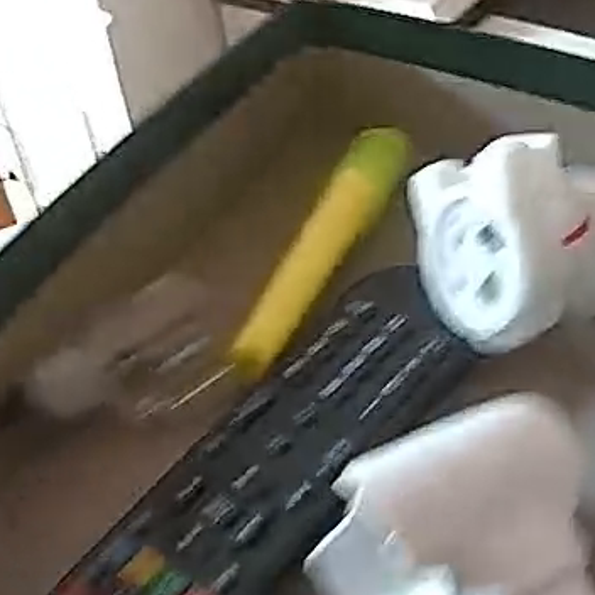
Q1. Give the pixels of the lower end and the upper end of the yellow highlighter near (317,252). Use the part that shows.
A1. (238,379) and (400,128)

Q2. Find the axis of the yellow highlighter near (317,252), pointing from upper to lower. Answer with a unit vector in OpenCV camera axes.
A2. [-0.44, 0.69, -0.58]

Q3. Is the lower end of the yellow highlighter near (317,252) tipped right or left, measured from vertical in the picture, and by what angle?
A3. Left by 33°.

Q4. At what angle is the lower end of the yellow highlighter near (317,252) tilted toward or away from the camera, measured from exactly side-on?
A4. Toward by 39°.

